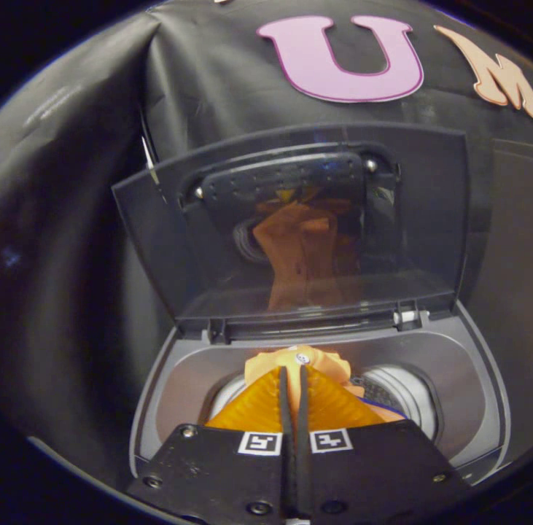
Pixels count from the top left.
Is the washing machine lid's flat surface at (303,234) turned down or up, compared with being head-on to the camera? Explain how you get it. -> Normal (right, down, forward): (-0.13, 0.49, -0.86)
Result: down
